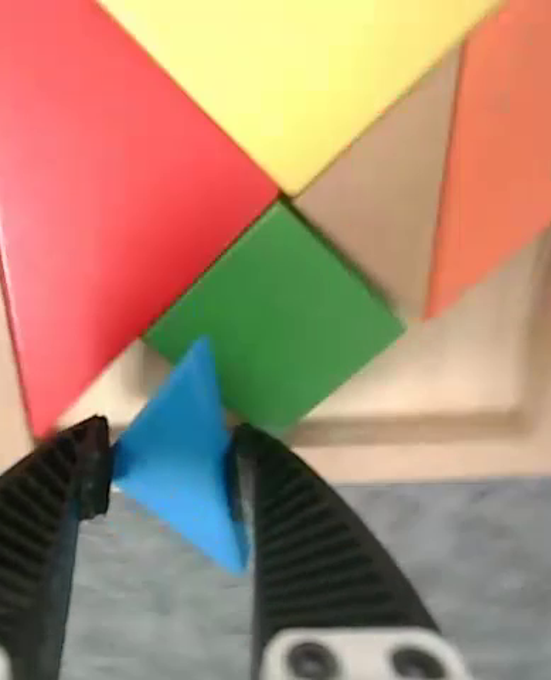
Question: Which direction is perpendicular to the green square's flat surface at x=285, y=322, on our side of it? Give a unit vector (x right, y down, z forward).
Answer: x=0.11, y=0.46, z=-0.88

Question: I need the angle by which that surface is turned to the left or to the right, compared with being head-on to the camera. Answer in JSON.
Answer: {"direction": "right", "degrees": 8}

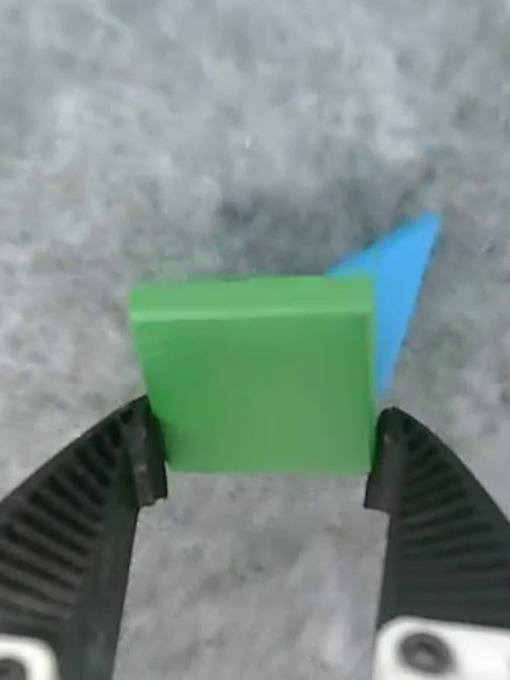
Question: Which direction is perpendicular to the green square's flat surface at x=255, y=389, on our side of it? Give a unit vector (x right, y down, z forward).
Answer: x=-0.08, y=0.62, z=-0.78

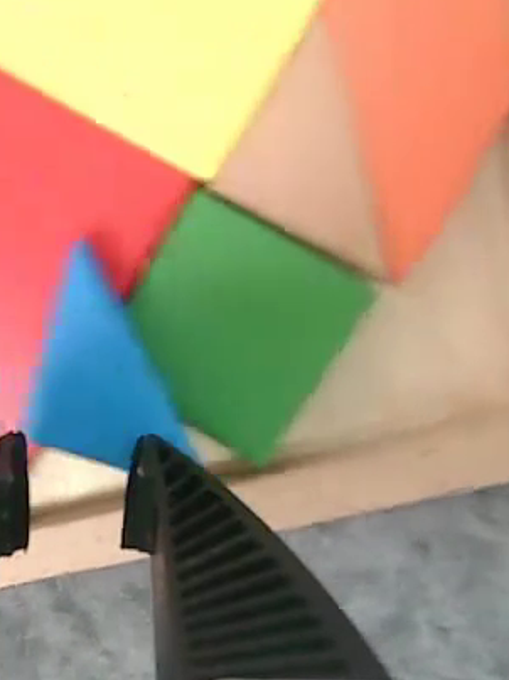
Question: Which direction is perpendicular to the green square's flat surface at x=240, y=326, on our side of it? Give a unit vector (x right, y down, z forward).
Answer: x=0.05, y=0.15, z=-0.99

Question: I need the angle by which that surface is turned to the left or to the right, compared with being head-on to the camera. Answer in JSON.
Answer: {"direction": "right", "degrees": 2}

